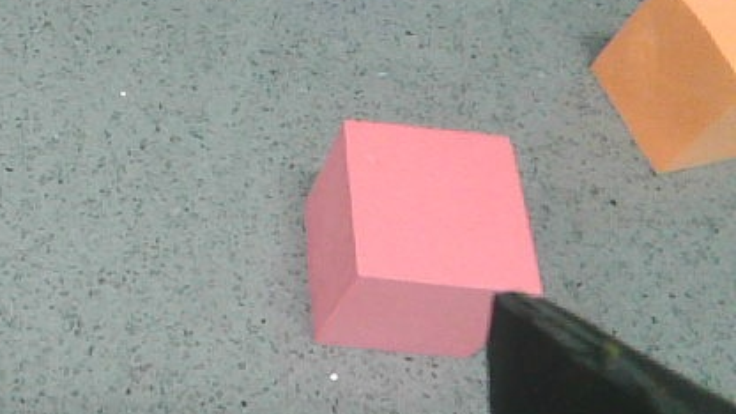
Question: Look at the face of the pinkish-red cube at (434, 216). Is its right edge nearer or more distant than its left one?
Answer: More distant.

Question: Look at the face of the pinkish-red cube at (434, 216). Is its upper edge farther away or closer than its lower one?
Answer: Farther away.

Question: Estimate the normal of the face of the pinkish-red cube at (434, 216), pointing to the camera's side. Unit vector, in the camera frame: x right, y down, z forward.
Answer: [0.28, -0.49, -0.83]

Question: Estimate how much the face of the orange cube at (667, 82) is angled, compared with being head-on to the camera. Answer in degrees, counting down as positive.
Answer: 11

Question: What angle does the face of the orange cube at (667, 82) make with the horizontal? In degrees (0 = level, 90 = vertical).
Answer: 90°.

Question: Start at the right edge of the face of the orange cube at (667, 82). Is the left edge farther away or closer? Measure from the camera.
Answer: Farther away.

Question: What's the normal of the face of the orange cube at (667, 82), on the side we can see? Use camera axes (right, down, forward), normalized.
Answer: [-0.89, 0.18, -0.42]

